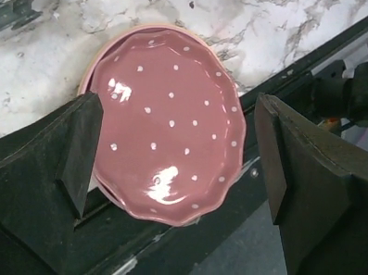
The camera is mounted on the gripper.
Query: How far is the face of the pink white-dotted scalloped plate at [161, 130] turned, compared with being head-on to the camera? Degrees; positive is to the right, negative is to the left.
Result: 32
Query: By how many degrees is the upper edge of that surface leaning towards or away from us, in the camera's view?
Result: away by 7 deg
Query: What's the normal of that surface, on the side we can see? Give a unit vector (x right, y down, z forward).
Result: (0.58, -0.10, -0.81)
